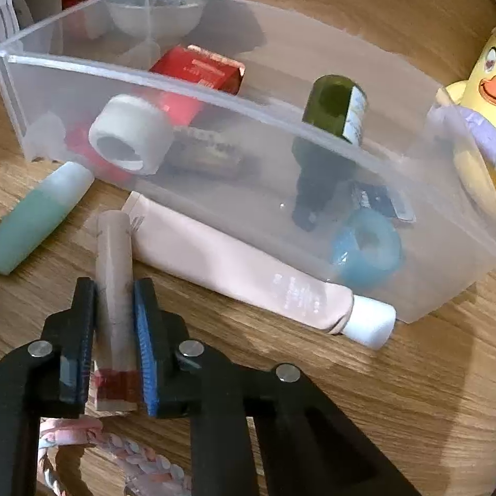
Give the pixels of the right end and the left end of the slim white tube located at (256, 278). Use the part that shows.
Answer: (389, 335) and (117, 217)
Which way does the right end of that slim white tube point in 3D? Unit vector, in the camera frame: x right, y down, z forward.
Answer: (0.92, 0.38, -0.06)
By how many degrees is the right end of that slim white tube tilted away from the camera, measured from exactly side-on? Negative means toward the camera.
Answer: 0
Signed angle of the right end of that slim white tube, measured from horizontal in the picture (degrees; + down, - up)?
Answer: 23
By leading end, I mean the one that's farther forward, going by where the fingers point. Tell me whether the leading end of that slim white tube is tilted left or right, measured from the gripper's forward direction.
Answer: left
